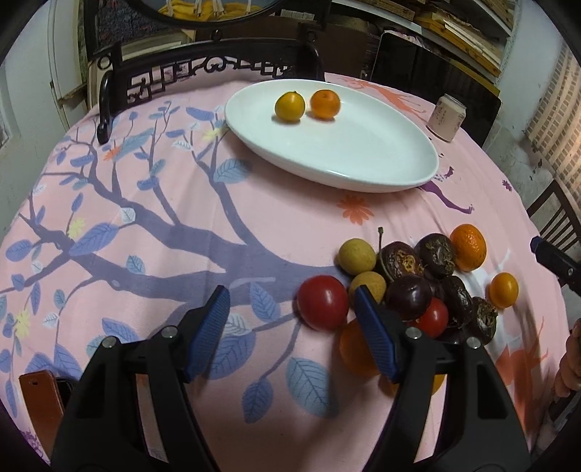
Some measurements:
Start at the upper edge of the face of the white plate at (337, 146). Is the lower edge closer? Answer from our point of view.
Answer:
yes
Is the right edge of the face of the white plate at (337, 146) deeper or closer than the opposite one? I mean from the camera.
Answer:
deeper
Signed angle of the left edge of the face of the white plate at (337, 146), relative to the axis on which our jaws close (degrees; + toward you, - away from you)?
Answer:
7
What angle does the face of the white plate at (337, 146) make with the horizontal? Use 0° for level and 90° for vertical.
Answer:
0 degrees
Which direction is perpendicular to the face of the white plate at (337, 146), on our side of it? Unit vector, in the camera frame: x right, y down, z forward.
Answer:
x=0.14, y=-0.54, z=-0.83
